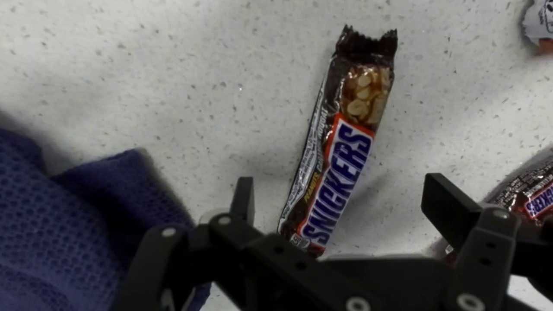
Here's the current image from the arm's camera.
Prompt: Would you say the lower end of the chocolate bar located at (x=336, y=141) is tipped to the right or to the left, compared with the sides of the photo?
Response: left

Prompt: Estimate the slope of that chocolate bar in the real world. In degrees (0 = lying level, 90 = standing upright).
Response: 3 degrees

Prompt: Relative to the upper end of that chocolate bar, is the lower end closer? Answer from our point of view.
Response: no

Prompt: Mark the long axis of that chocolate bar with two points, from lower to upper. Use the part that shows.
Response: (x=296, y=249) and (x=379, y=25)

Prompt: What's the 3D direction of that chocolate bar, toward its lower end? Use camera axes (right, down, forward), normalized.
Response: (-0.25, 0.87, 0.43)

